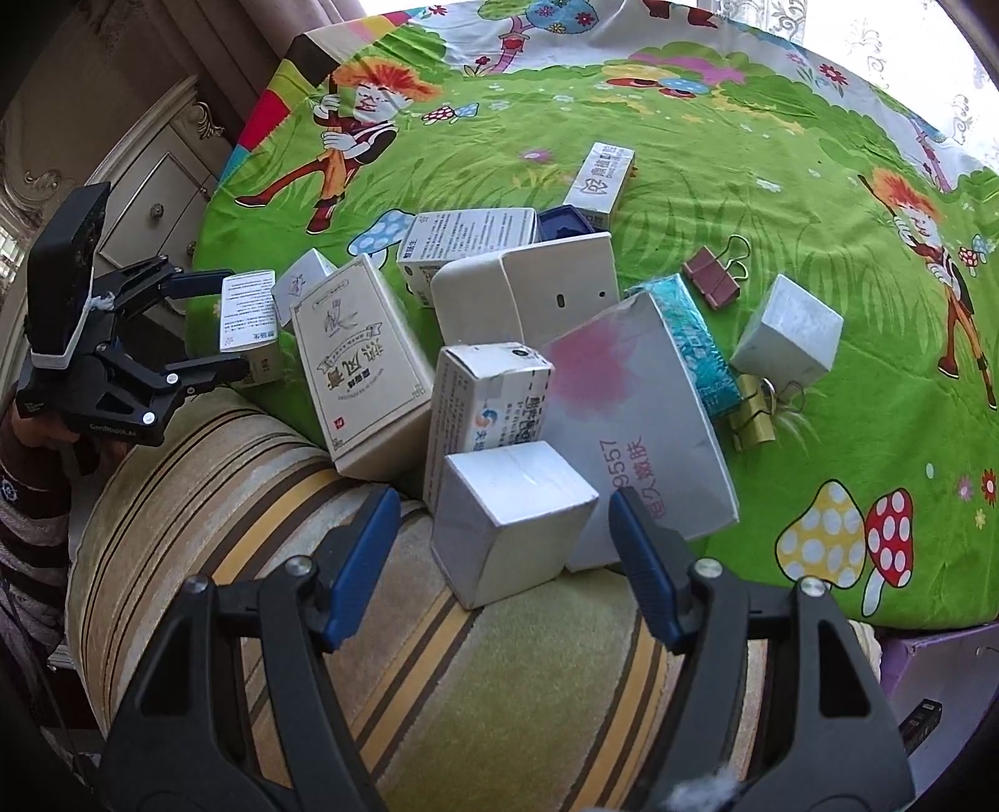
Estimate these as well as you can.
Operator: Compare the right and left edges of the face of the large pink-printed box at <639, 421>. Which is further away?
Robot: left
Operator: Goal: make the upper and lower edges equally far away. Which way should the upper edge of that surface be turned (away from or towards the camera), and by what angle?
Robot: turn it towards the camera by 5 degrees
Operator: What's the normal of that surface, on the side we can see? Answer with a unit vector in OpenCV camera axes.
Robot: [-0.58, -0.13, -0.80]
